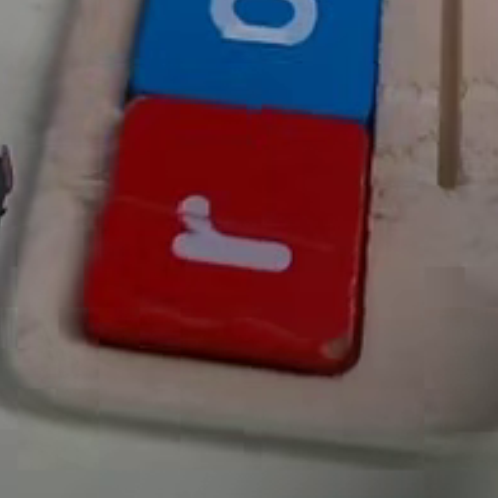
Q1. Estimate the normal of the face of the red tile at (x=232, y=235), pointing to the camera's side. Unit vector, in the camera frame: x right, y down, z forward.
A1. x=0.06, y=-0.37, z=-0.93

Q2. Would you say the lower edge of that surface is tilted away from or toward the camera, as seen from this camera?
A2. toward

